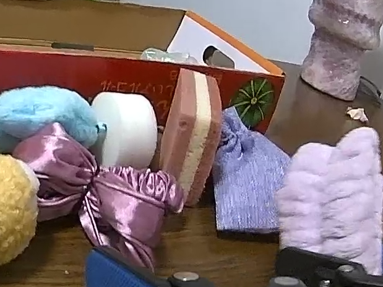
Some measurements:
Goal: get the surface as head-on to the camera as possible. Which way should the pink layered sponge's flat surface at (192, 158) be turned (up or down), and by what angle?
Turn it up by 28°
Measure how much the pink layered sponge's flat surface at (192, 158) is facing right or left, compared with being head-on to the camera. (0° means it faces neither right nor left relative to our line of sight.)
Right by 5°
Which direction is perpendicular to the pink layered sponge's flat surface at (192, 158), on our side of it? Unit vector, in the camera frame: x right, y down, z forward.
(0.08, 0.44, -0.90)
